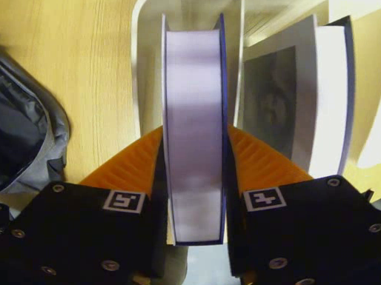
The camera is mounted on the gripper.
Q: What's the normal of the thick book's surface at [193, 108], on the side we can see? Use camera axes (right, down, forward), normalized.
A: x=0.04, y=0.25, z=-0.97
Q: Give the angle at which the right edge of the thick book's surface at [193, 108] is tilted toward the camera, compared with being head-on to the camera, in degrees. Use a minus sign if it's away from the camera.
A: -3
